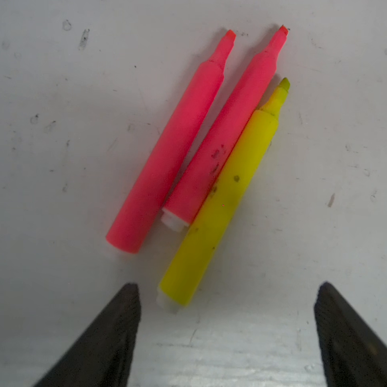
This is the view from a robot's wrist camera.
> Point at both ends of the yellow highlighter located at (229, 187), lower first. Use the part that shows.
(165, 309) and (287, 79)
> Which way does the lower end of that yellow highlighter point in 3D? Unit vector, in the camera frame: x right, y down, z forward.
(-0.52, 0.85, -0.07)
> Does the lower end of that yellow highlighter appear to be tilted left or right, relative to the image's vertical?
Left.
